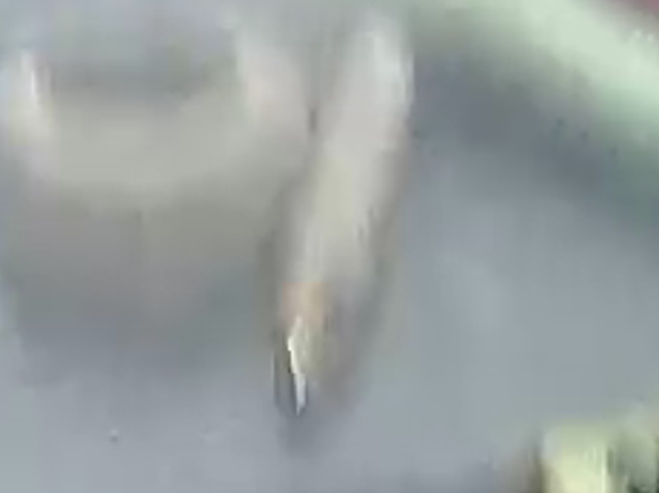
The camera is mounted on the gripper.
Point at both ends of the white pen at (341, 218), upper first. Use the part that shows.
(391, 20) and (293, 415)
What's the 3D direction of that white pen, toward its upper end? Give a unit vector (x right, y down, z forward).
x=0.19, y=-0.78, z=-0.60
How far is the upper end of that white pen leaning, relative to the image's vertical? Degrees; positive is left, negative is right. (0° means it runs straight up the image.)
-14
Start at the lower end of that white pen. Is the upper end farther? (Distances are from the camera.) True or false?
false
